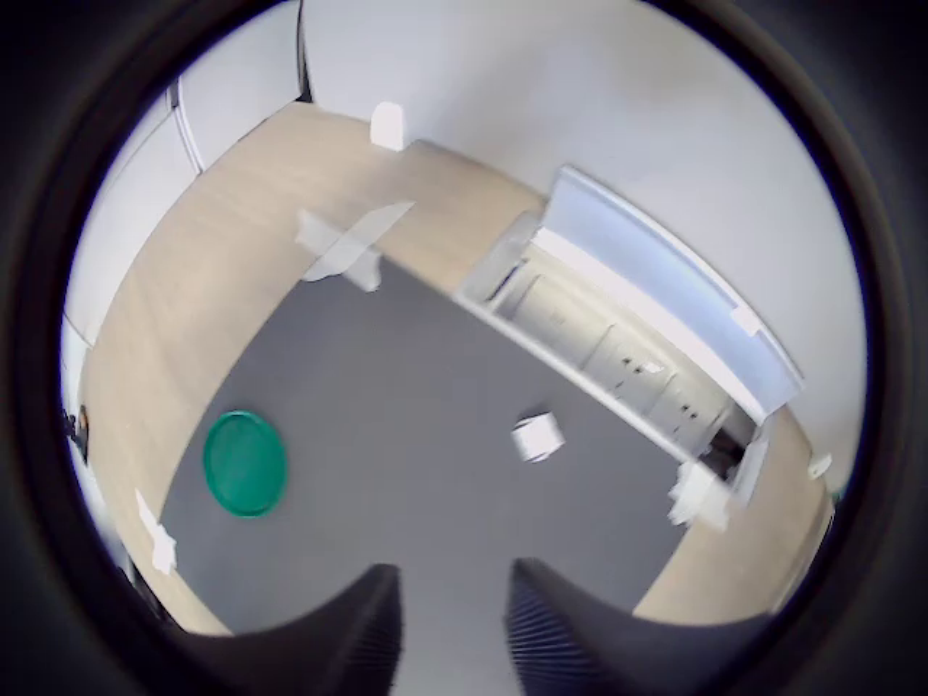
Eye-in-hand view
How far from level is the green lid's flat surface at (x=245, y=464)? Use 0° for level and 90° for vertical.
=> 2 degrees
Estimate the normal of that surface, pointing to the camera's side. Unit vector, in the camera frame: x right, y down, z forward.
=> [0.02, -0.33, -0.94]
